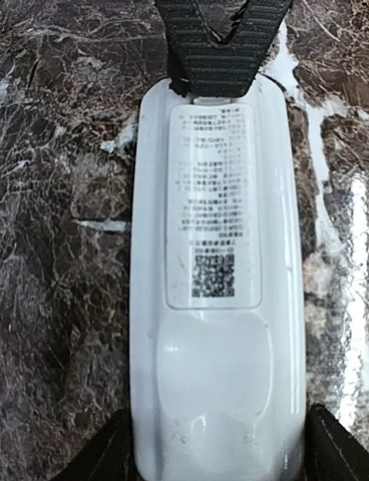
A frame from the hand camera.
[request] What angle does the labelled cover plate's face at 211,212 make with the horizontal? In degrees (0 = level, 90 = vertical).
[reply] 6°.
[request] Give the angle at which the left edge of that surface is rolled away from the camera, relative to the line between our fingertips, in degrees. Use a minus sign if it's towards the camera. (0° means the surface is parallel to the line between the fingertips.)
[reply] 4
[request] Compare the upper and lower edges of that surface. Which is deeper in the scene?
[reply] Upper.
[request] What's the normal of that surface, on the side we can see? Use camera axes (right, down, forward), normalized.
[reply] x=-0.18, y=-0.15, z=-0.97
